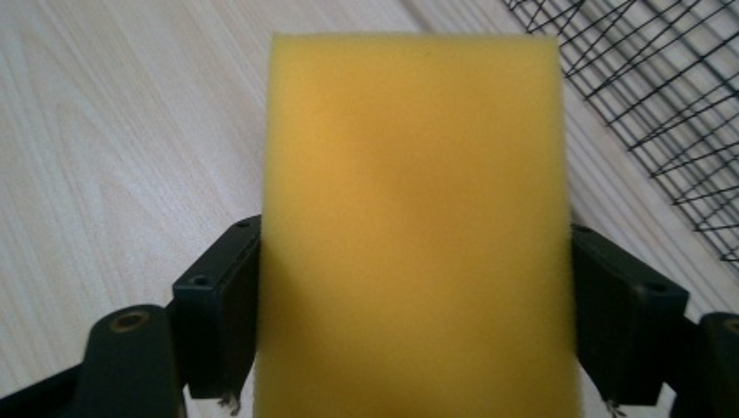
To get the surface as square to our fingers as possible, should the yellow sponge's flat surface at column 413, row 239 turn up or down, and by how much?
Turn it down by 23 degrees.

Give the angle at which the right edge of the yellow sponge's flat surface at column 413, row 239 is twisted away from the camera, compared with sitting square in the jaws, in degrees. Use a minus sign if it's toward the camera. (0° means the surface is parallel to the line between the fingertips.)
0

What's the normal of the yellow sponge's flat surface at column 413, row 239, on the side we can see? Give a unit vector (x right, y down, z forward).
x=0.01, y=-0.10, z=-1.00

